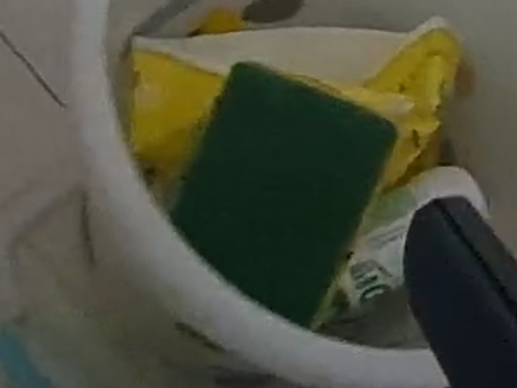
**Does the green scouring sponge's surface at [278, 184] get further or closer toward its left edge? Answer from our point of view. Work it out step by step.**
Normal (right, down, forward): x=-0.20, y=0.13, z=-0.97
Result: Further

